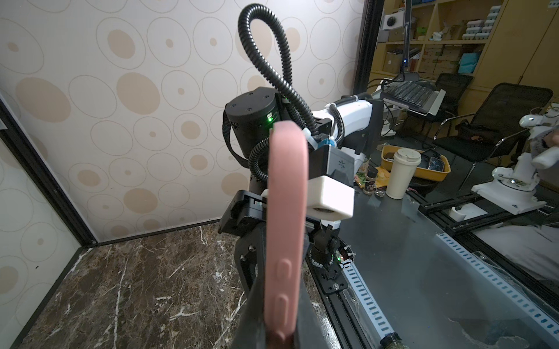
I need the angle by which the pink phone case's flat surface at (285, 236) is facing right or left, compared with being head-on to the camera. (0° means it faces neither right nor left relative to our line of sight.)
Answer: 0°
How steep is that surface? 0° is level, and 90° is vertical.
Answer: 72°
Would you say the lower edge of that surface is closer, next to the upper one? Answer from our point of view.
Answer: no
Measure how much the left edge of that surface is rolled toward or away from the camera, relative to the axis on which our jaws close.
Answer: 3° away
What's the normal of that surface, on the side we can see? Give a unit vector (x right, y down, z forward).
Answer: (-0.02, 0.23, -0.97)
